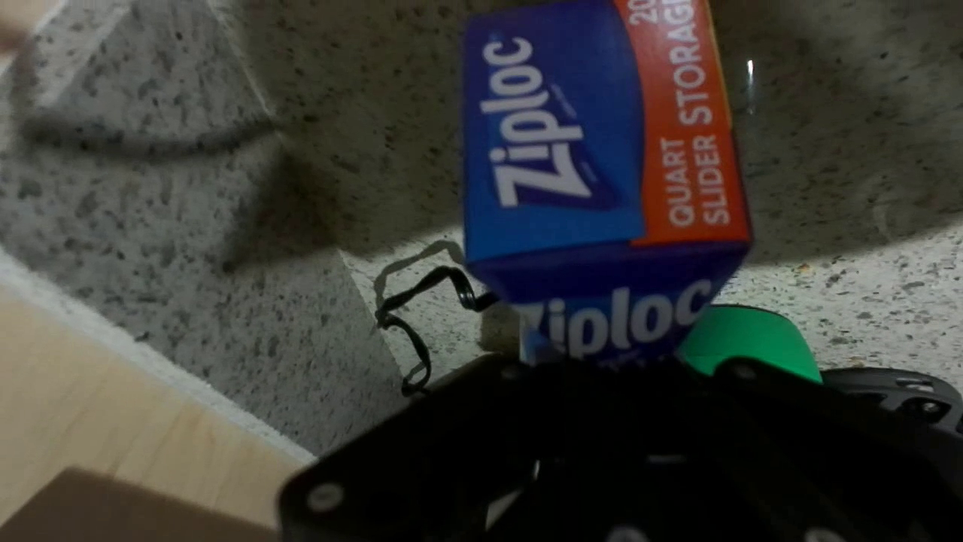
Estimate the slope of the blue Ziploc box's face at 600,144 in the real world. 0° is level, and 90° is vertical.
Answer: 78 degrees.
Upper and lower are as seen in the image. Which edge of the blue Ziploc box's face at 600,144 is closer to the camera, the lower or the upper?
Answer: The lower edge.
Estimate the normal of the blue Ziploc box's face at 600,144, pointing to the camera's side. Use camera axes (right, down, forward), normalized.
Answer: x=-0.09, y=-0.33, z=-0.94
